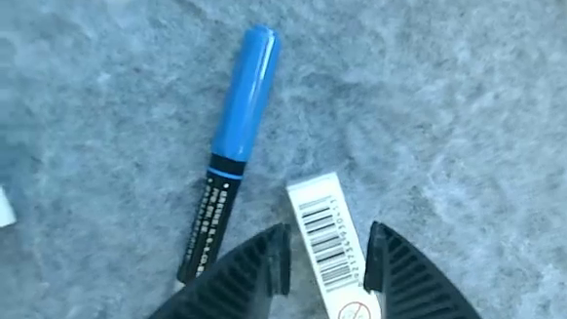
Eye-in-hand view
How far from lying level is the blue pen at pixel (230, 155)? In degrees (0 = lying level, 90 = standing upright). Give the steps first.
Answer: Ends: upper (266, 27); lower (192, 289)
Axis, lower to upper (right, down, forward): [0.28, -0.95, -0.12]
Up: [-0.03, 0.10, -0.99]
Result: 1°
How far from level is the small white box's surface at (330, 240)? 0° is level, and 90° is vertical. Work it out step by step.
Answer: Normal (right, down, forward): [-0.01, 0.03, -1.00]
Up: [-0.03, 0.10, -0.99]
Result: 4°
